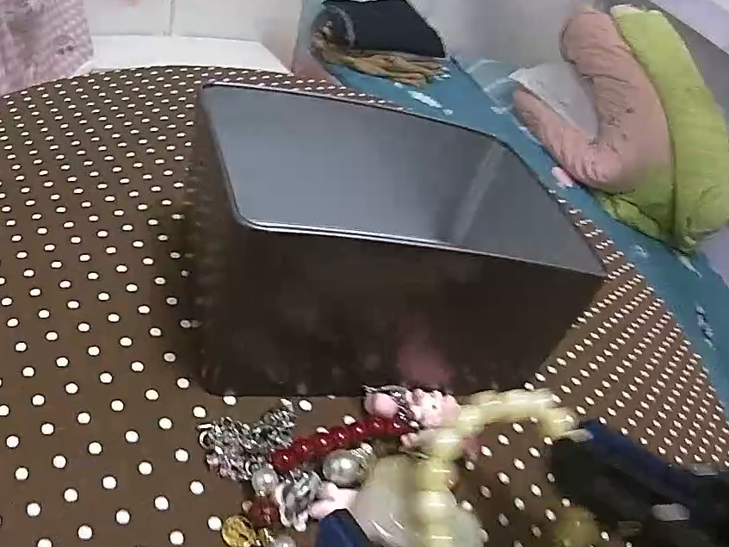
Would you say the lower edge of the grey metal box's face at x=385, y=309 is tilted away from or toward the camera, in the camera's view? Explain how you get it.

Normal (right, down, forward): (0.29, 0.67, -0.68)
Result: Away.

